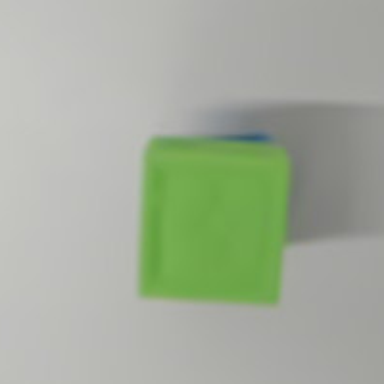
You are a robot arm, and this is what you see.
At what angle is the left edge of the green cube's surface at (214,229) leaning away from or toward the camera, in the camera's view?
Toward by 2°
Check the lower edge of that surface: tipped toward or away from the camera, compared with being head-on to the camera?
Away
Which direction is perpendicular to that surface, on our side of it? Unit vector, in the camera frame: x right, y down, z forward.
(0.01, 0.13, -0.99)
